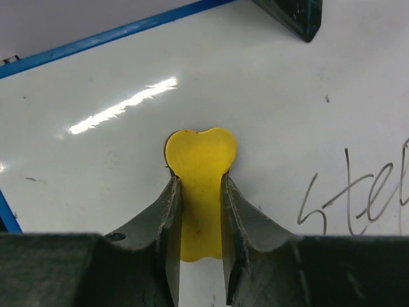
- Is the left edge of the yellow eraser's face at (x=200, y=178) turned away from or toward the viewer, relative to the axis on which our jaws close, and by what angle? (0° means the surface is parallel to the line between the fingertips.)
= Toward the viewer by 10°.
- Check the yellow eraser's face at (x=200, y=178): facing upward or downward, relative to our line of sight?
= Downward.
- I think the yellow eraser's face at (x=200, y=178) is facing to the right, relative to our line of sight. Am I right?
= Yep.
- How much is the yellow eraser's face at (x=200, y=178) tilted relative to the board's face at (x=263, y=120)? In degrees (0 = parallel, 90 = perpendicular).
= 2°.
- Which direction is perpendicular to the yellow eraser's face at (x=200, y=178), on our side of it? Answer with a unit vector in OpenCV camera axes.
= x=0.16, y=0.07, z=-0.98
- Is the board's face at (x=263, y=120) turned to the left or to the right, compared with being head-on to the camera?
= To the right.
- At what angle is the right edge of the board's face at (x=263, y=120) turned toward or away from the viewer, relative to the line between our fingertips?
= Away from the viewer by 11°.
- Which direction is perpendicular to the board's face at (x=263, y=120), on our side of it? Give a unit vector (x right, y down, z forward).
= x=0.19, y=0.09, z=-0.98
